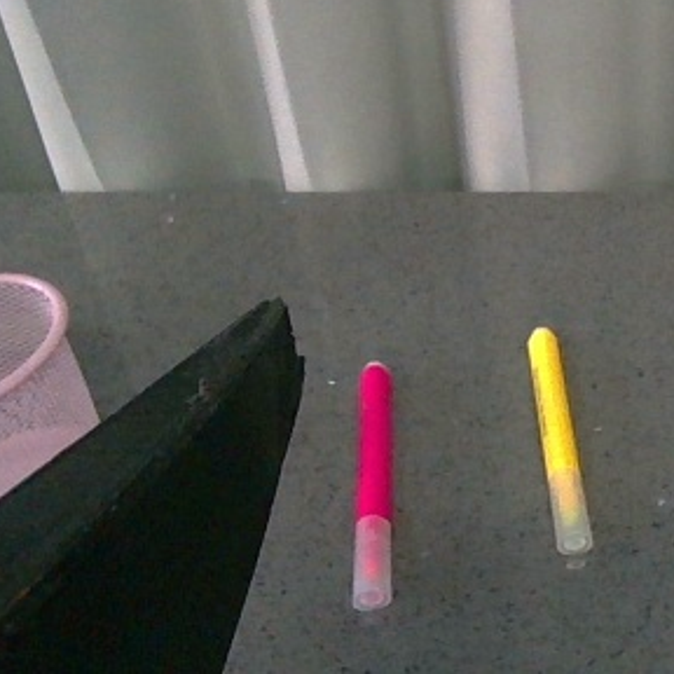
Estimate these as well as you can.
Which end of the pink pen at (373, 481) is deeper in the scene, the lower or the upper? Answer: upper
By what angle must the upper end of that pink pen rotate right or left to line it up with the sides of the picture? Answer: turn it left by 1°
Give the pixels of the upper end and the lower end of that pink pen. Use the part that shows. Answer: (376, 363) and (371, 609)
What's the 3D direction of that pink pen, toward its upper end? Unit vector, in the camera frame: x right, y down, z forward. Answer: [0.03, -0.68, 0.73]
